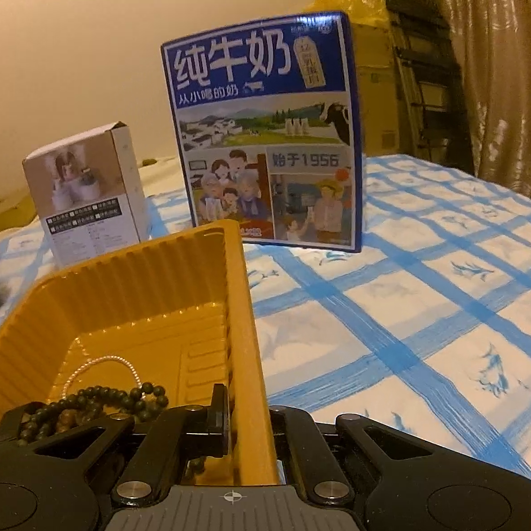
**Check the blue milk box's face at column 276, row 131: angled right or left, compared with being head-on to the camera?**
Left.

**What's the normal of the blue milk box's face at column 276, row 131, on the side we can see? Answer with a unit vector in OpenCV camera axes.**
[-0.35, 0.45, -0.82]

